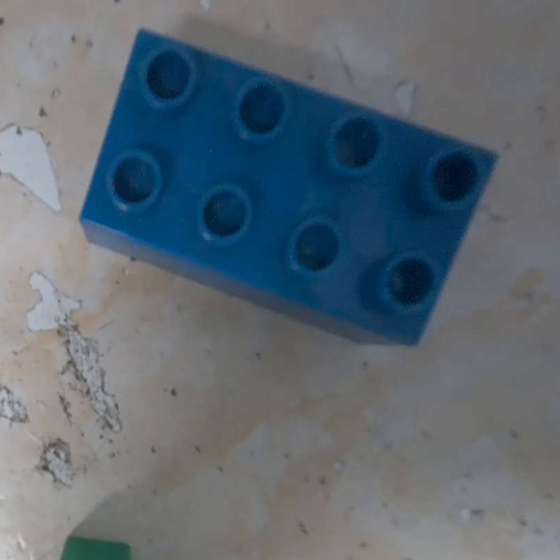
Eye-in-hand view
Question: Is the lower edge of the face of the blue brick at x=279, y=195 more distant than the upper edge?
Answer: No

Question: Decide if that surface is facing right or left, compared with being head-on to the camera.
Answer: Right

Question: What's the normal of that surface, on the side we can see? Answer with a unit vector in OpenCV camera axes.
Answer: [0.28, -0.09, -0.96]

